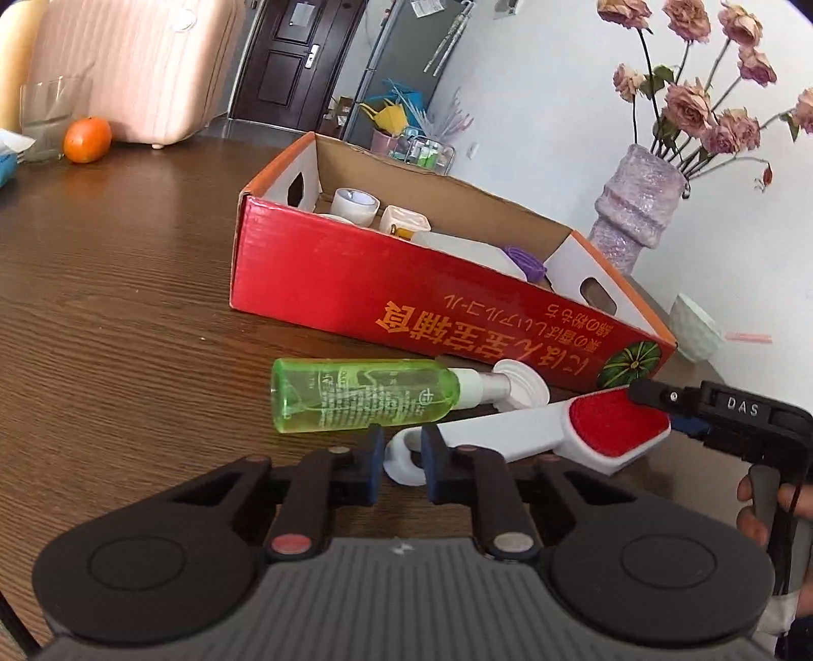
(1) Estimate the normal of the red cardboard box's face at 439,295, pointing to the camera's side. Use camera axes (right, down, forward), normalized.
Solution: [0.07, 0.64, -0.77]
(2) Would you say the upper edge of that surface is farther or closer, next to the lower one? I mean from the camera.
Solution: Closer.
